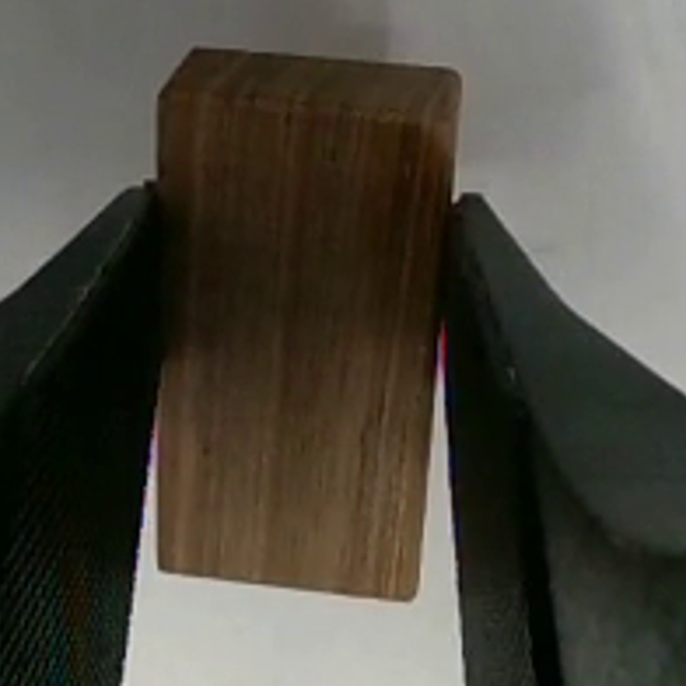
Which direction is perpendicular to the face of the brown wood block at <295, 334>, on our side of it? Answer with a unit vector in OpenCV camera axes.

x=-0.10, y=0.46, z=-0.88

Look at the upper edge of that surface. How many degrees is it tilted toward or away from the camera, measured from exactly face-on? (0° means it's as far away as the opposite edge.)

Toward by 27 degrees

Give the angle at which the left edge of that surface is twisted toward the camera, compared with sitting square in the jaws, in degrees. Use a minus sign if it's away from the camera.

-5

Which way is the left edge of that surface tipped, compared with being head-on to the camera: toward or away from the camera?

Away

